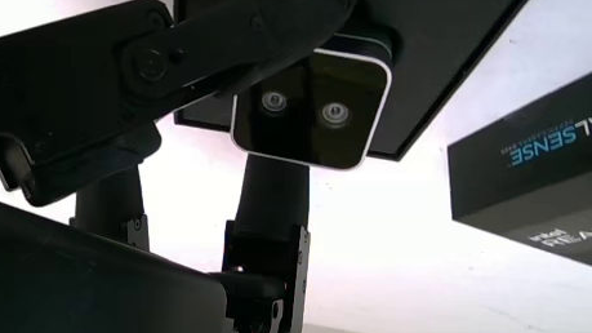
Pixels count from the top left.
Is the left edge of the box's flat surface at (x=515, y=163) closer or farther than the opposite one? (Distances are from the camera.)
Farther

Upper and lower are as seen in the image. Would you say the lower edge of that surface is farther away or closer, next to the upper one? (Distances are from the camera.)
Closer

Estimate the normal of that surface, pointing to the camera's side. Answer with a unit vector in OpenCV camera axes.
[-0.86, -0.21, -0.46]

